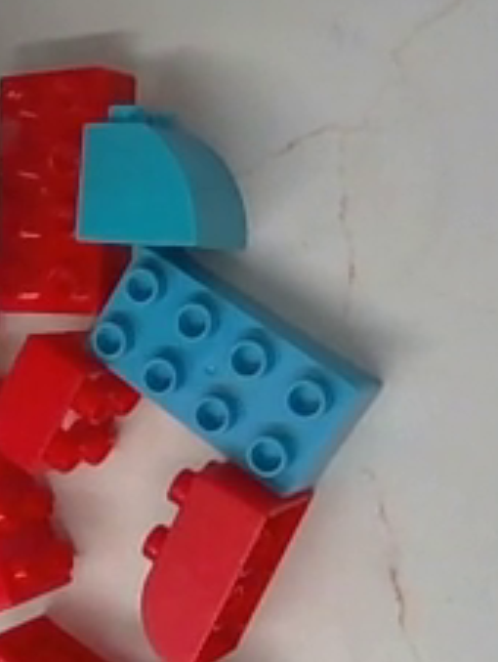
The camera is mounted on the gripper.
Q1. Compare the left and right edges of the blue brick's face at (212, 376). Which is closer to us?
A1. right

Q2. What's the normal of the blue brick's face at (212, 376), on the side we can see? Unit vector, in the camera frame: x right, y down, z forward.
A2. x=-0.34, y=0.00, z=-0.94

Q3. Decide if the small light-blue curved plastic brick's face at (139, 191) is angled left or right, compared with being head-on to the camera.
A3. left

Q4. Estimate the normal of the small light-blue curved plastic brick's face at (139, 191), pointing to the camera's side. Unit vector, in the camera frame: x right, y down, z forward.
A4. x=-0.34, y=0.01, z=-0.94

